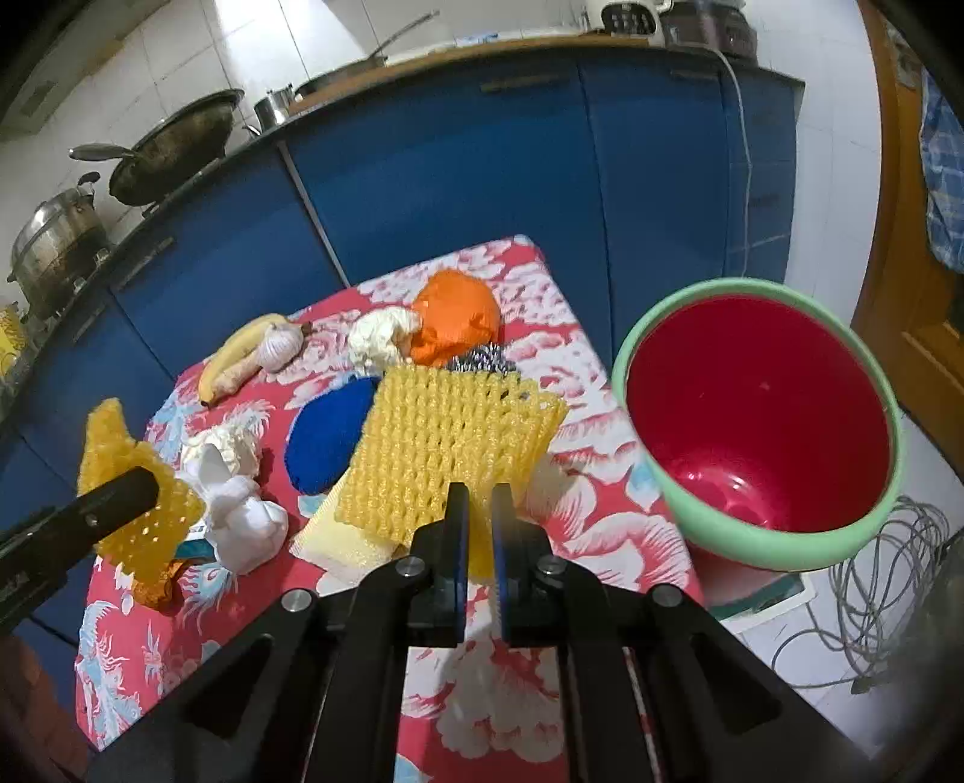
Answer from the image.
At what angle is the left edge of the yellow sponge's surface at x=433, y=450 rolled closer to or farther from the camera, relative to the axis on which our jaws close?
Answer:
17 deg farther
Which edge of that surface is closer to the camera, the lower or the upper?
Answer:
lower
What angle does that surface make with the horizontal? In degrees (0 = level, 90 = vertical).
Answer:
17 deg
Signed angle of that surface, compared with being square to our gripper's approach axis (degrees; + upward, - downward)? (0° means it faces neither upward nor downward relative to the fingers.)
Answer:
41
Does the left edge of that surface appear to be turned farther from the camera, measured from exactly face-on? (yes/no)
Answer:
yes
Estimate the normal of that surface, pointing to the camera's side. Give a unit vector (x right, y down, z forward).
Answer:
x=-0.29, y=-0.44, z=-0.85
